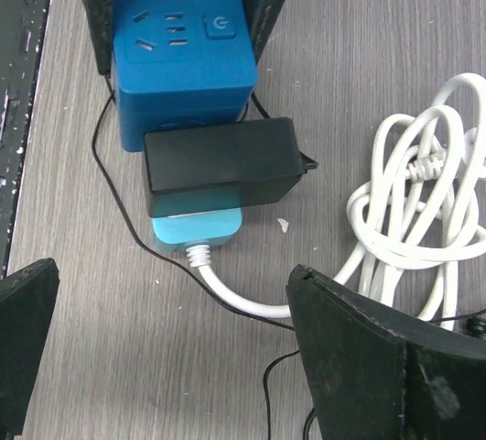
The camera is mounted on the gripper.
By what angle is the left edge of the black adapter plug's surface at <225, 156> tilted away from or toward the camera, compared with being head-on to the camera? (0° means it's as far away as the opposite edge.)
11 degrees toward
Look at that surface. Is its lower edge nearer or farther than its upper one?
nearer
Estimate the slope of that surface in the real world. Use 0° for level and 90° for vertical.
6 degrees
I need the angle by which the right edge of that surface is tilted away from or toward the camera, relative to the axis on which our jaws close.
4 degrees away
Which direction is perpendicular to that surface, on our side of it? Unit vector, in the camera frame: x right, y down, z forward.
x=0.23, y=-0.17, z=-0.96
